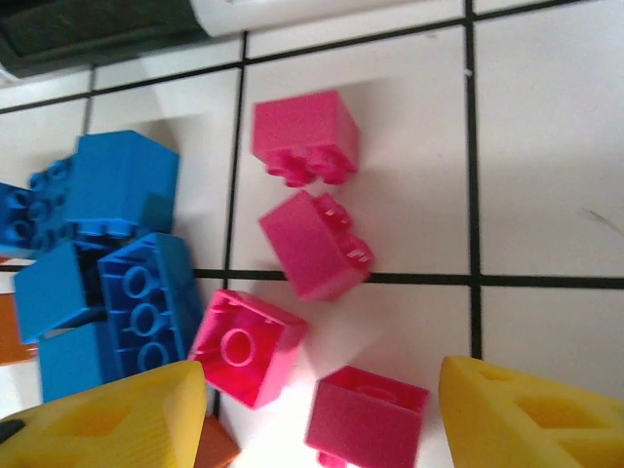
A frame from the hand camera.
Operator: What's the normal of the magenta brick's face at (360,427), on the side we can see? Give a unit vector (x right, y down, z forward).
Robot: [-0.32, -0.24, -0.92]
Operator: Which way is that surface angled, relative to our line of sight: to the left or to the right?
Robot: To the left
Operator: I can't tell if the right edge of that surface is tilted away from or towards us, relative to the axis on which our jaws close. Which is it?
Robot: Towards us
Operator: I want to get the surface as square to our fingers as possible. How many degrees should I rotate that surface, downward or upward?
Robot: Turn it downward by 41°
